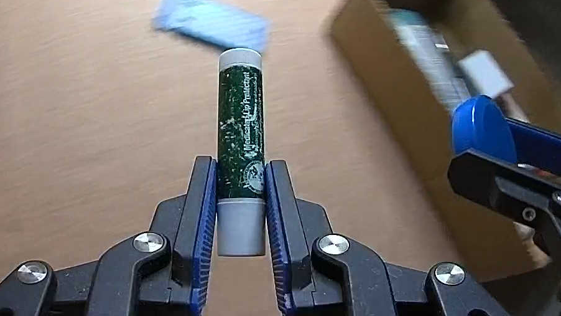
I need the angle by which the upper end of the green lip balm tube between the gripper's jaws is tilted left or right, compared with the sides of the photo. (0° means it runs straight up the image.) right by 1 degree
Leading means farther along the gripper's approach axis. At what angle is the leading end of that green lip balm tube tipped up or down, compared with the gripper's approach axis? up by 40 degrees
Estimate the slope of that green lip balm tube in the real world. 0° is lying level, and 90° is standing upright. 1 degree
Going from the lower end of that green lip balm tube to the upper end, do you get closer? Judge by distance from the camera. no
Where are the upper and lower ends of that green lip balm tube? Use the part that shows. x=241, y=47 and x=239, y=257
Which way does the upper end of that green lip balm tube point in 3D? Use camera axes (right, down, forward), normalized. x=-0.04, y=-0.93, z=0.37
